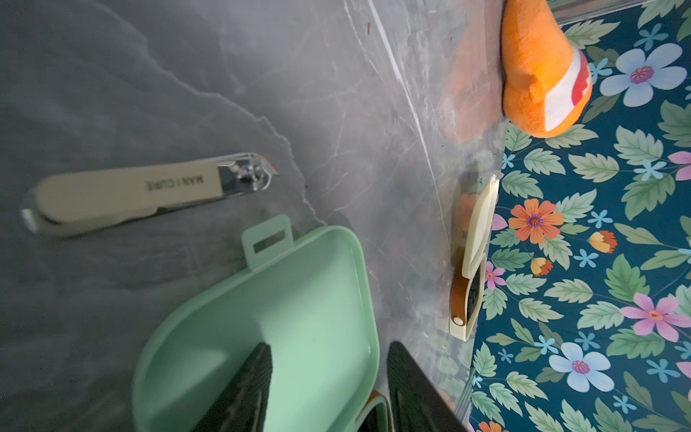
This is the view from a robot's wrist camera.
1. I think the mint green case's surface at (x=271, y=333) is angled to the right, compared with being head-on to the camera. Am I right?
yes
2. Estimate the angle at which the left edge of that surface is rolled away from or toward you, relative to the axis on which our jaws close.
47 degrees toward
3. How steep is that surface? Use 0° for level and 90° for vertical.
4 degrees
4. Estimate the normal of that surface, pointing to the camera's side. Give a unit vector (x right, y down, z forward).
(0.77, 0.07, -0.64)
